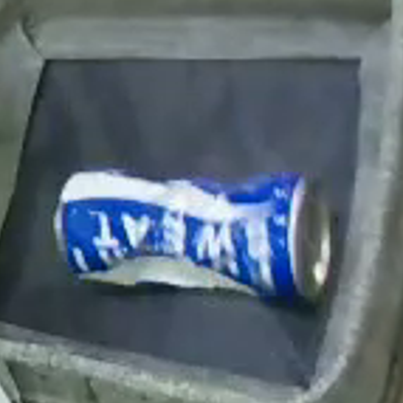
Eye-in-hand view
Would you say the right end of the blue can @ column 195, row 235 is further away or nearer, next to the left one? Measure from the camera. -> Nearer.
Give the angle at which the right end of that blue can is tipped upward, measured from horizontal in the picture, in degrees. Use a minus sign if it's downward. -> -3
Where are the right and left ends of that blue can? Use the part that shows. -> column 331, row 244 and column 57, row 229
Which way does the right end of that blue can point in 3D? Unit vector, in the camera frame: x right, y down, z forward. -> [0.93, 0.01, -0.38]
